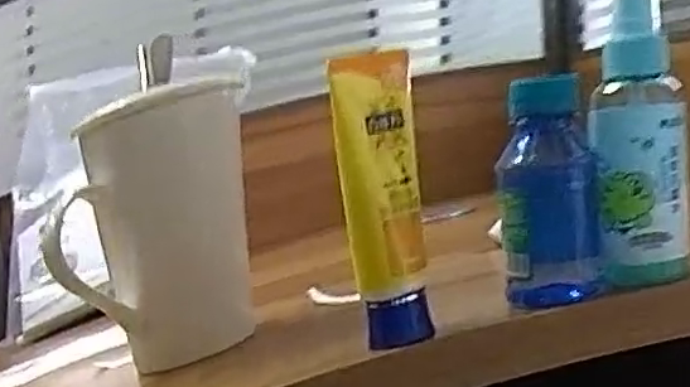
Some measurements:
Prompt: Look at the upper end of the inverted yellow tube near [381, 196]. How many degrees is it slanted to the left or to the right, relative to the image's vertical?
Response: Left by 8 deg.

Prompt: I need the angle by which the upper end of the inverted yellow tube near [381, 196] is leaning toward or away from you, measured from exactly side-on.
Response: Toward by 2 deg.

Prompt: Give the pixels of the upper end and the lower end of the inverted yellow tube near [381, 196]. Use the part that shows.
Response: [365, 45] and [406, 347]

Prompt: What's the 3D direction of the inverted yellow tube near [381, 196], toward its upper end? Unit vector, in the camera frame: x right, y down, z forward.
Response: [-0.20, -0.98, -0.01]

